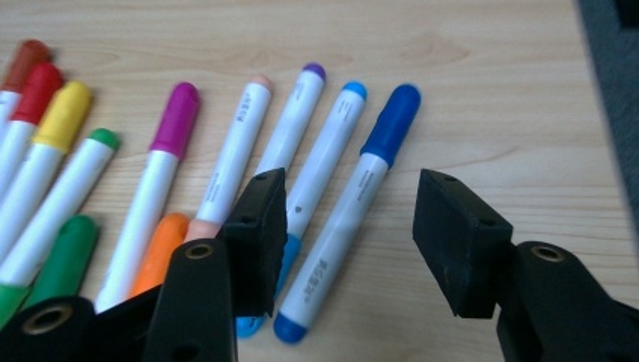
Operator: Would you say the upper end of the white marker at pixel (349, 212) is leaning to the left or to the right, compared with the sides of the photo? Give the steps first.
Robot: Ends: upper (412, 86); lower (284, 341)
Result: right
